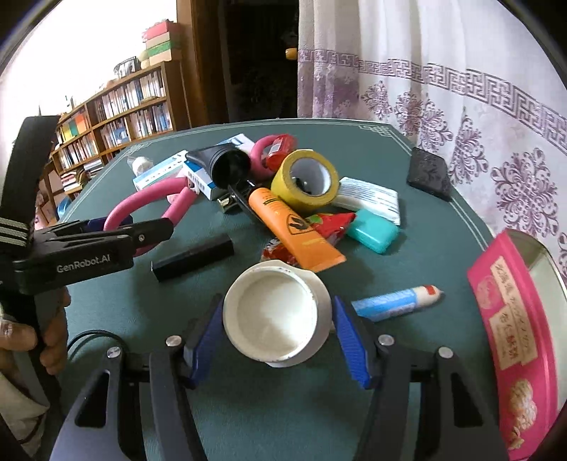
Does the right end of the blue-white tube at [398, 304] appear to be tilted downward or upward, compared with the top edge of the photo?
Up.

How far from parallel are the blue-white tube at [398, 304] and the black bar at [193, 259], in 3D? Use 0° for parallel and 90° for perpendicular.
26°.

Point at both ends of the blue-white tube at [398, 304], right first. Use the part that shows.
[442, 292] and [353, 314]

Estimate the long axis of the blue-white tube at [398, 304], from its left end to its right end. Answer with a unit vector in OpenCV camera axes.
x=0.99, y=-0.10, z=0.02

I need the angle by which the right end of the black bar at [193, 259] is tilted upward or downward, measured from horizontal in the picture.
Up by 24°.

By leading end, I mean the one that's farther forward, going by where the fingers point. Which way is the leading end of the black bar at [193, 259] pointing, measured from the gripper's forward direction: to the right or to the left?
Right.

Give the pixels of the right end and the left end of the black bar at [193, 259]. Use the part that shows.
[233, 242] and [154, 276]

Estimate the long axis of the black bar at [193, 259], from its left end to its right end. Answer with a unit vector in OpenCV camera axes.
x=0.86, y=-0.36, z=0.36

